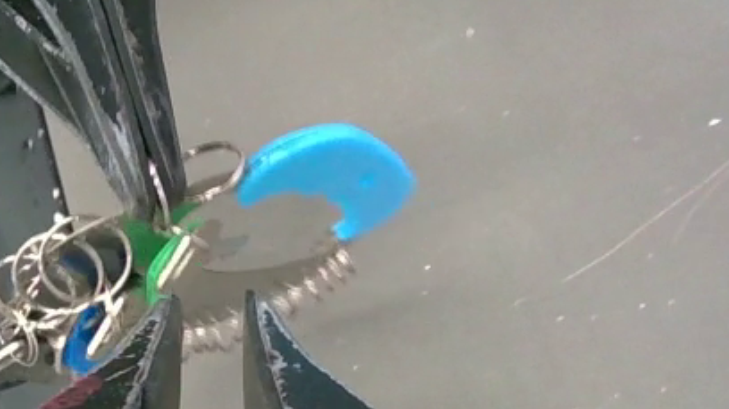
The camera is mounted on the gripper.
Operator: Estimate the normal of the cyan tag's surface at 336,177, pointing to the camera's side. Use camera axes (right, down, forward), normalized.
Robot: [0.56, 0.58, -0.59]
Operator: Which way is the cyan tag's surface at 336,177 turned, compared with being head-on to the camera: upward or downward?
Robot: down
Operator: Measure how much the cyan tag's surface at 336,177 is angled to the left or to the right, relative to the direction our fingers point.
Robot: right by 26 degrees
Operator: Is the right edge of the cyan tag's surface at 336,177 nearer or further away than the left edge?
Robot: further away
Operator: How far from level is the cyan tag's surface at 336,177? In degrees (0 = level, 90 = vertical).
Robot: 66 degrees
